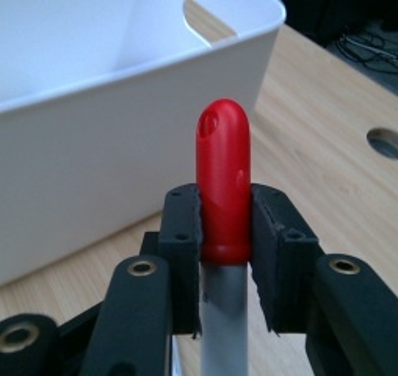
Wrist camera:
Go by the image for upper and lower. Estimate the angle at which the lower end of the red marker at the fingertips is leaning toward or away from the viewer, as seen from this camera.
2 deg toward
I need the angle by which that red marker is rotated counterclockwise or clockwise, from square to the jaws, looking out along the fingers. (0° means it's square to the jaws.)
2 deg CCW
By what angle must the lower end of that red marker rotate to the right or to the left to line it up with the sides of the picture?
turn it 2 deg left
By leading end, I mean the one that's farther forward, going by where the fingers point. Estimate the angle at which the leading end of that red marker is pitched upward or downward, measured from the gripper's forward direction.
71 deg up
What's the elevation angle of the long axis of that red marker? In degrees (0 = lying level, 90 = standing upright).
36 deg
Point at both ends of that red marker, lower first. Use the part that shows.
(226,264) and (222,99)
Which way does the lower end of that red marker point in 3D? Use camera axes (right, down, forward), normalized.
[0.03, 1.00, -0.02]
